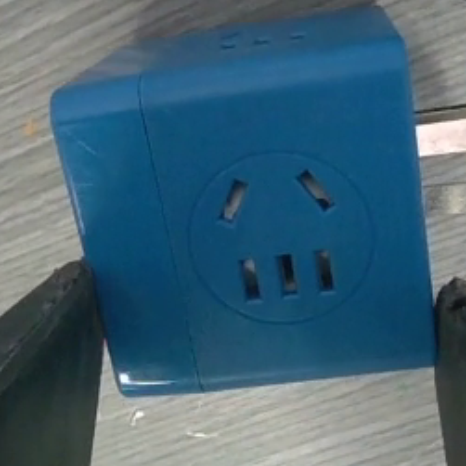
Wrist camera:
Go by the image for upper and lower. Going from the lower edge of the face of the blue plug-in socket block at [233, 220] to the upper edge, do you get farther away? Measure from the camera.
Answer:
nope
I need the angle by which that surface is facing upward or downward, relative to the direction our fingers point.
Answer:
up by 34 degrees
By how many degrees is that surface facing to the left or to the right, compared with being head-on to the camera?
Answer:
left by 7 degrees
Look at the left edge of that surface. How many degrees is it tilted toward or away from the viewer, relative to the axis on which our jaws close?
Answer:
away by 3 degrees
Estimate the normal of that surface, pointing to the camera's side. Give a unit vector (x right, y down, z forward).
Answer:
x=-0.11, y=0.32, z=-0.94
